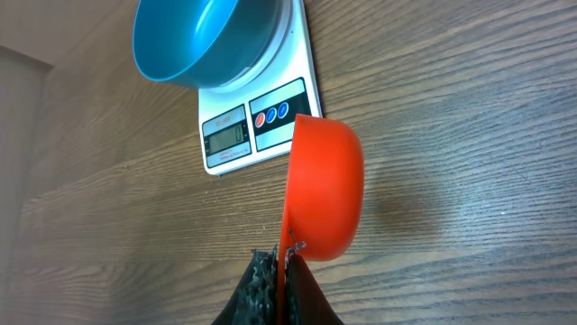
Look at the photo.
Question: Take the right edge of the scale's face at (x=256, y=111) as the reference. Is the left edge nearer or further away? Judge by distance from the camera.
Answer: further away

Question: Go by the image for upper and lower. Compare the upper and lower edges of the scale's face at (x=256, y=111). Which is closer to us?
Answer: lower

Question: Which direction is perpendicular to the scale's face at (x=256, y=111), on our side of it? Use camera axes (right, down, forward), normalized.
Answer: [-0.54, -0.07, -0.84]

